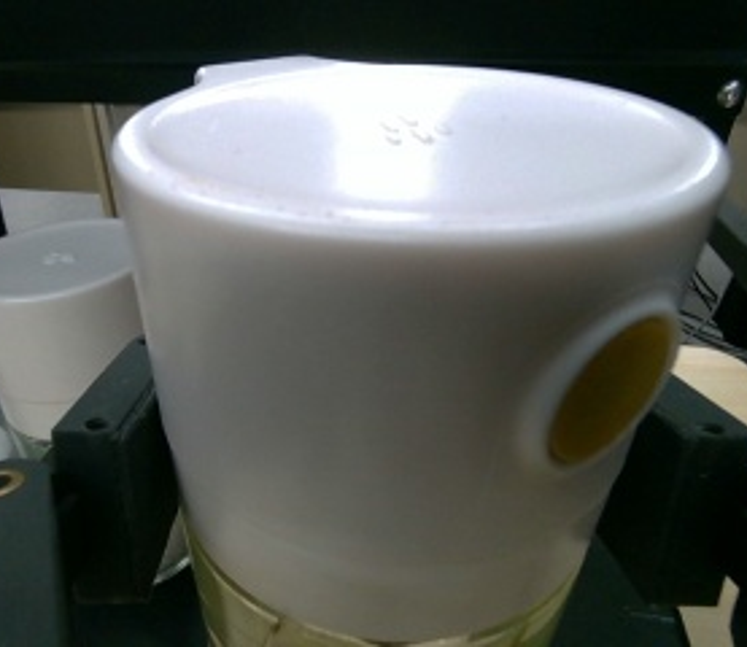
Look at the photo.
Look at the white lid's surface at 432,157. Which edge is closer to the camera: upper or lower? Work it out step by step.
Normal (right, down, forward): [0.04, -0.81, -0.59]
Result: Lower.
